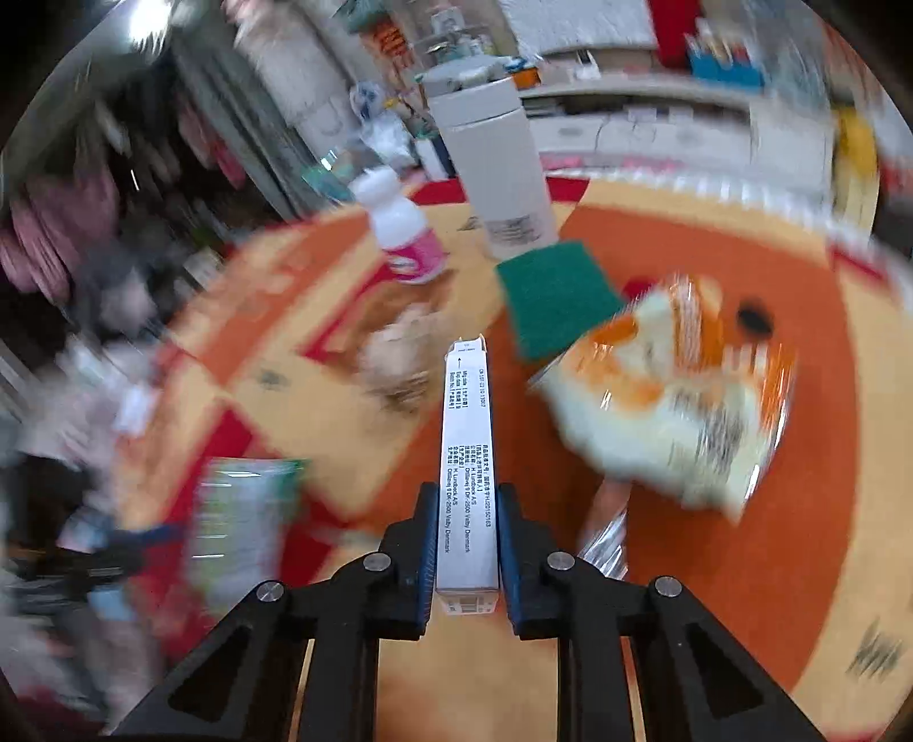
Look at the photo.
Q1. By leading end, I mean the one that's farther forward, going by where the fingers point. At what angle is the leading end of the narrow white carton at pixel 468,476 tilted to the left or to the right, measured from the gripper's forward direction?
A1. 1° right

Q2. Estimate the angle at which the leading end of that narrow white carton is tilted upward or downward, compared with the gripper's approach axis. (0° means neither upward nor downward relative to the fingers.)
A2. 33° up

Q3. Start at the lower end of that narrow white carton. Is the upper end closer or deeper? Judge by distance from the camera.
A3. deeper

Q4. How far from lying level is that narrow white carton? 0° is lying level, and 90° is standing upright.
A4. 8°

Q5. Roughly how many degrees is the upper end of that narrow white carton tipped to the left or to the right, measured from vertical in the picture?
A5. 0°

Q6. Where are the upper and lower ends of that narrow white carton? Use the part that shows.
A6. 467,336 and 467,614

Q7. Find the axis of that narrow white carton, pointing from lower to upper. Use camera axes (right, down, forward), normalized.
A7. (0.02, -0.67, 0.74)

